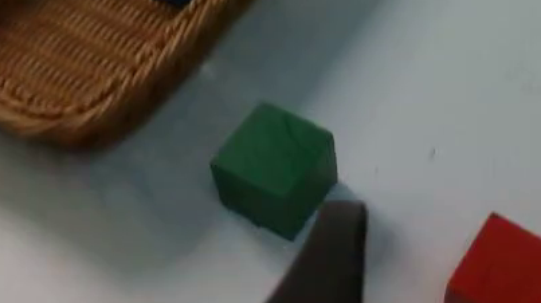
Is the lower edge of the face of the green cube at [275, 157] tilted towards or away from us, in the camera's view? towards us
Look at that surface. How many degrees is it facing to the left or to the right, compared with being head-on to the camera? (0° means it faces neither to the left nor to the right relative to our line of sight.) to the left by 6°
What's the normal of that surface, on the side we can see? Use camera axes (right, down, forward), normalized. (-0.09, -0.55, -0.83)
